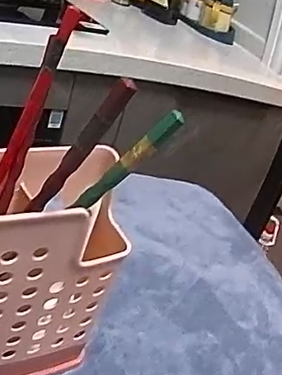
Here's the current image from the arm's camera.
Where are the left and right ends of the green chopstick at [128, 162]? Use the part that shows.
[73, 210] and [181, 113]
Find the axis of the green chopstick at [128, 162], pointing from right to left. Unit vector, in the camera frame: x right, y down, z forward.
[-0.76, 0.58, 0.29]
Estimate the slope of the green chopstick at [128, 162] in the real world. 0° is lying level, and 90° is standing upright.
60°.
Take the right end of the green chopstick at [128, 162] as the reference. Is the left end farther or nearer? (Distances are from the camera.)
Farther.
